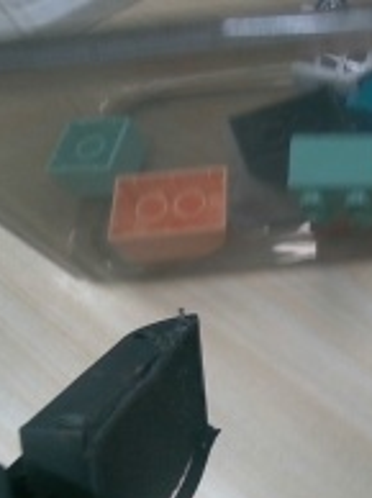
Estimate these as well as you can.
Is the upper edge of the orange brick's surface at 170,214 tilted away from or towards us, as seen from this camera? towards
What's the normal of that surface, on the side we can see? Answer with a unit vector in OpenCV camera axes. x=-0.04, y=0.88, z=-0.47
